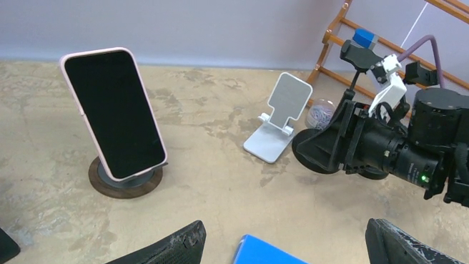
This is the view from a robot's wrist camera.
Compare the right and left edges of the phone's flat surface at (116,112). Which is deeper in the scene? Right
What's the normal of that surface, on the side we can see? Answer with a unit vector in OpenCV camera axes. x=0.57, y=0.14, z=-0.81
